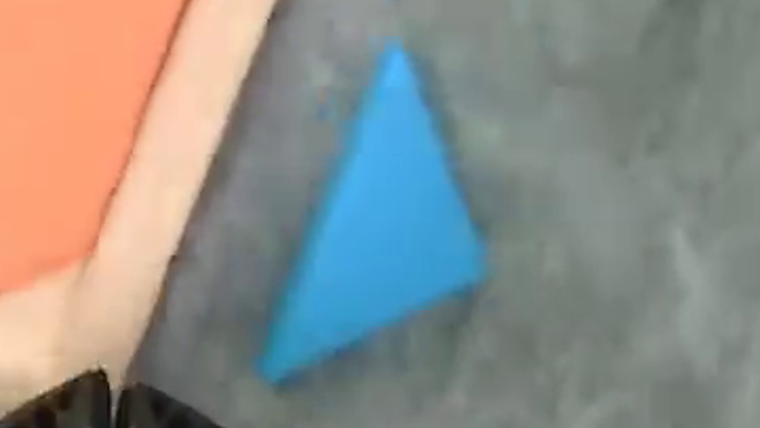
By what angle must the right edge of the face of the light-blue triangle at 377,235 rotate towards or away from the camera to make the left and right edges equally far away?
Turn it 16° towards the camera.
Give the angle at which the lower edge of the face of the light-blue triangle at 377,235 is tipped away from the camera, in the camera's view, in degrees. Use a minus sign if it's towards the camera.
8
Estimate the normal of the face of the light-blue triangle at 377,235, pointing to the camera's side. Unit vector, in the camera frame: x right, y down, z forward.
x=0.28, y=0.11, z=-0.95
